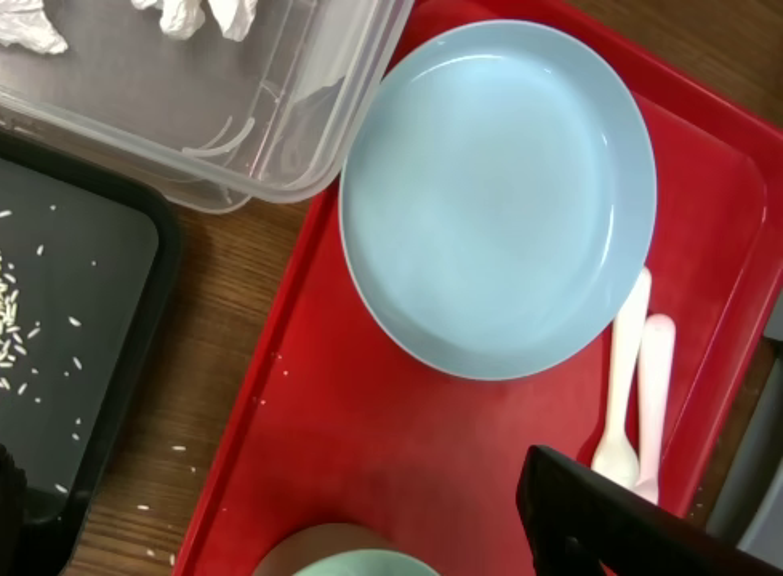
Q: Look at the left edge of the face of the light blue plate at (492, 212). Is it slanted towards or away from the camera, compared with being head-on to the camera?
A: Towards the camera
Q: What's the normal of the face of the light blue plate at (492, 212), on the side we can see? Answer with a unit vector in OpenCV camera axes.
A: (0.40, 0.11, -0.91)
